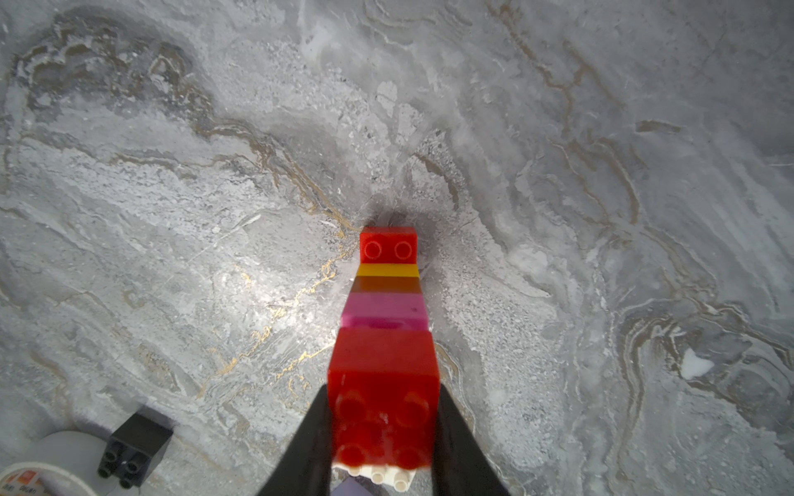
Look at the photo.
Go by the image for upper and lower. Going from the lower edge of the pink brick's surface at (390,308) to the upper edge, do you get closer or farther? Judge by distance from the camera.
farther
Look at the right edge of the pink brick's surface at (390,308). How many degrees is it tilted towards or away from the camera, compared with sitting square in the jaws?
1 deg away
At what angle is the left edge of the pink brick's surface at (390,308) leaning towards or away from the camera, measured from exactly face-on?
3 deg towards
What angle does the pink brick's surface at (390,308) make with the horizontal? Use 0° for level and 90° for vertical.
85 deg
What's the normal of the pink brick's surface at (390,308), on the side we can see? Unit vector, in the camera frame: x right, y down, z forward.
[0.03, -0.94, -0.35]
